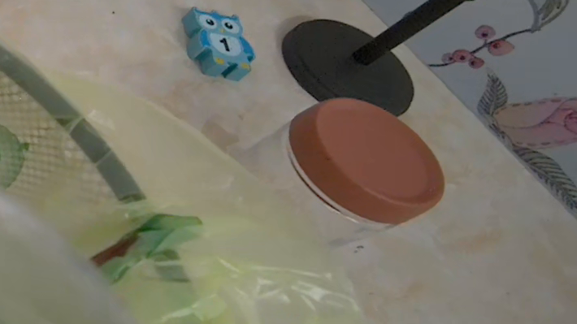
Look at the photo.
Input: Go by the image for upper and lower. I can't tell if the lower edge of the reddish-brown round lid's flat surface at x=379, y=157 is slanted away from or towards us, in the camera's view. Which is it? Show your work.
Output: Normal (right, down, forward): (0.64, -0.43, -0.63)
Result: Towards us
